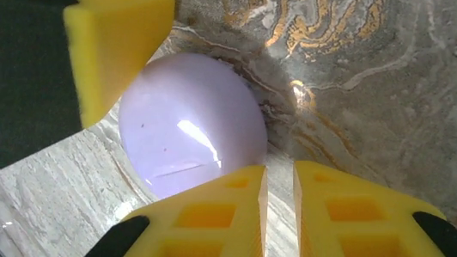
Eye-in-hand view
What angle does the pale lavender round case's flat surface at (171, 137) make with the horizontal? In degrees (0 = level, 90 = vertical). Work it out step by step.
Normal (right, down, forward): [-0.56, 0.41, -0.72]
Up: [-0.59, 0.42, -0.69]
Result: 3°
